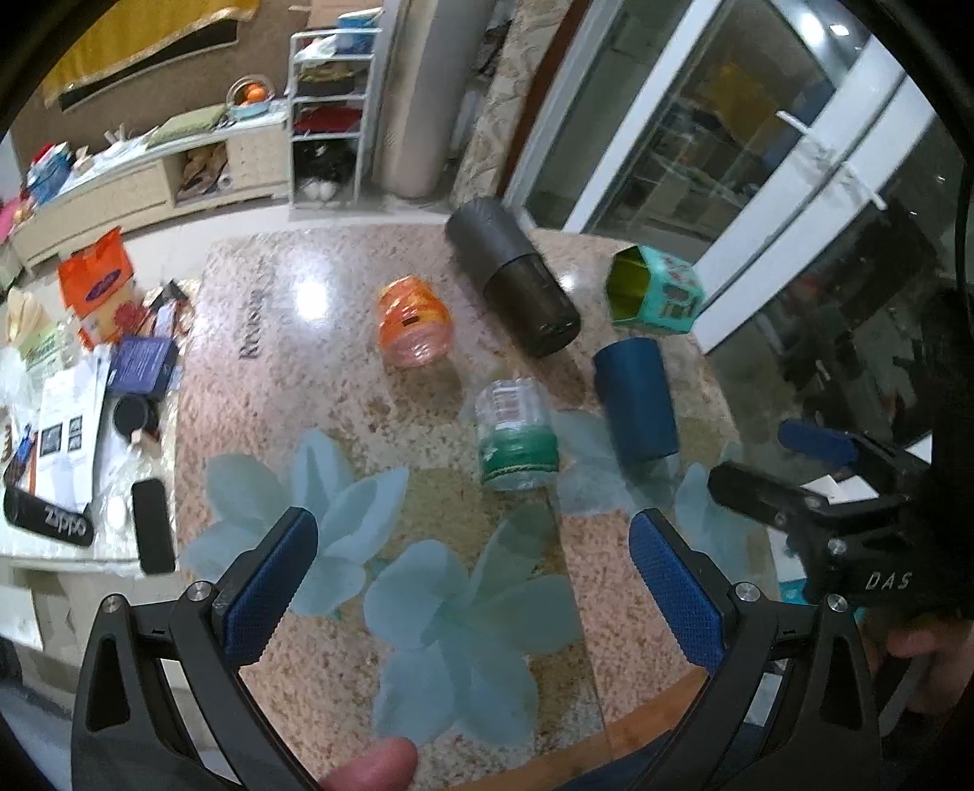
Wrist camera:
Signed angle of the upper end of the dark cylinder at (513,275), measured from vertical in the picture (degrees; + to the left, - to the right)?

33

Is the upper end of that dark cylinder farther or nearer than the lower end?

farther

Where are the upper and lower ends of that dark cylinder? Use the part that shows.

(464,203) and (559,350)

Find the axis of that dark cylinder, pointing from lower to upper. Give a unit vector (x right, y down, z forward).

(-0.47, -0.87, 0.17)

